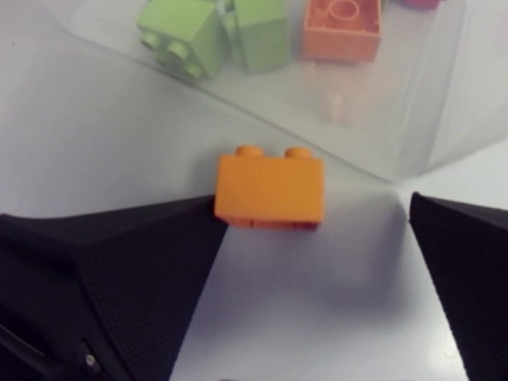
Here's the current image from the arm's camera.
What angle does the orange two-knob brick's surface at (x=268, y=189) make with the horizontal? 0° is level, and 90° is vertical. 0°.
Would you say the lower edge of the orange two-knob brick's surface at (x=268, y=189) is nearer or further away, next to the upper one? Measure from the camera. Nearer.
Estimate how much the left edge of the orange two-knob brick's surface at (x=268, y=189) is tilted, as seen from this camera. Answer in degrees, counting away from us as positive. 5
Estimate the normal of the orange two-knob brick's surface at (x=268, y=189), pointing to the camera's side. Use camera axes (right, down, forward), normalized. (-0.14, -0.21, -0.97)
